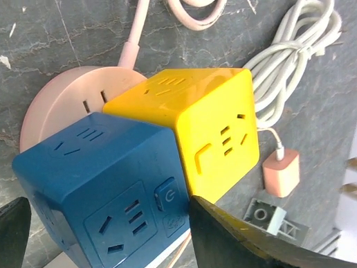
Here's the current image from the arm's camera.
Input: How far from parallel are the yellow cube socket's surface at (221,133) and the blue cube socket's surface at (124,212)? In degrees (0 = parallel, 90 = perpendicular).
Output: 3 degrees
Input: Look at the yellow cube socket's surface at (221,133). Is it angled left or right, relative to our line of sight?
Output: right
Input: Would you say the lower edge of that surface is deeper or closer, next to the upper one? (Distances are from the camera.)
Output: deeper
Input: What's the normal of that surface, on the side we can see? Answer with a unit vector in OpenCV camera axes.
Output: [0.73, 0.15, -0.66]
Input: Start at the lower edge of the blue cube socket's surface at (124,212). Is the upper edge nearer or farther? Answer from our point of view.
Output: nearer
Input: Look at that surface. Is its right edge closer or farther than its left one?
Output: farther
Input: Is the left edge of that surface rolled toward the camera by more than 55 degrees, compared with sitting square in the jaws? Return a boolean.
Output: false
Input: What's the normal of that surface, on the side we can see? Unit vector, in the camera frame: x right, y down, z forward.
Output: [0.69, 0.15, -0.70]
